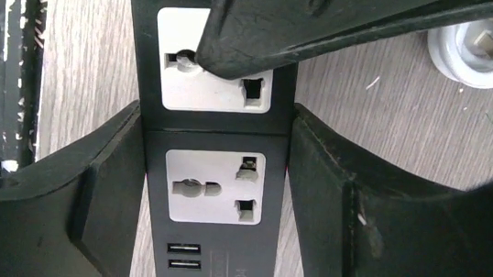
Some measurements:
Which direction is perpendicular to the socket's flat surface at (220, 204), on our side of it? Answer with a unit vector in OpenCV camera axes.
x=0.04, y=0.55, z=-0.83
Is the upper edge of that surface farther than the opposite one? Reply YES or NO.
NO
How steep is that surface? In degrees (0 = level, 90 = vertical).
8 degrees
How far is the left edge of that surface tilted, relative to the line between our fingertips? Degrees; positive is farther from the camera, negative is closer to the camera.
1
